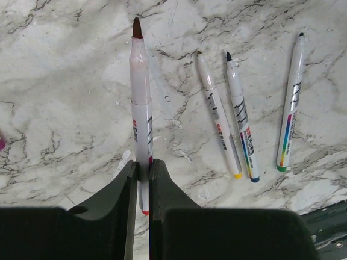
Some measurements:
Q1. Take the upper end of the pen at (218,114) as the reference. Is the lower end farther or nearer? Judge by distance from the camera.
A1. Farther.

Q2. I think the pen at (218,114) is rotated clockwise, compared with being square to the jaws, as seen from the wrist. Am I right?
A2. Nope.

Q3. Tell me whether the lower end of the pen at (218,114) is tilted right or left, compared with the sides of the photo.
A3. Right.

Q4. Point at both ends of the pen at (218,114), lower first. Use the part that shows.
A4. (239,178) and (198,51)

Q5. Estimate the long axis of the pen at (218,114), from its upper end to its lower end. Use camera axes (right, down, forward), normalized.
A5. [0.36, 0.82, 0.45]

